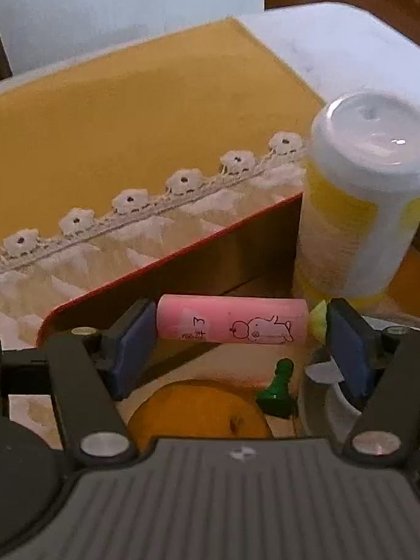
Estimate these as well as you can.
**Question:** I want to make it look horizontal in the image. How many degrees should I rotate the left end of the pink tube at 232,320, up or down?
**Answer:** Turn it down by 1 deg.

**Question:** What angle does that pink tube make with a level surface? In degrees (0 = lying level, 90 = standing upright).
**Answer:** 1 deg.

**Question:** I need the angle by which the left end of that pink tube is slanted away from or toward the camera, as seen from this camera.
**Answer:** Away from the camera by 4 deg.

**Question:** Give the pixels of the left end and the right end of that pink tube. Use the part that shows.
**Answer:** 156,317 and 307,321

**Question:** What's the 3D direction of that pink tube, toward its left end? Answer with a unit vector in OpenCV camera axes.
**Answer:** [-0.99, -0.02, 0.12]

